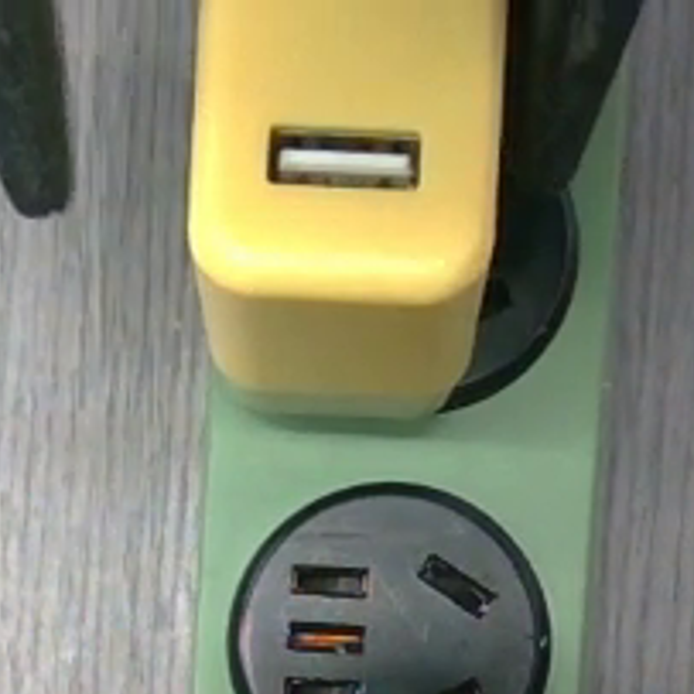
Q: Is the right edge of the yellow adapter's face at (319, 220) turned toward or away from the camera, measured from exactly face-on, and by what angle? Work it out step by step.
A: Normal (right, down, forward): (0.07, -0.33, -0.94)
Result: 3° away.
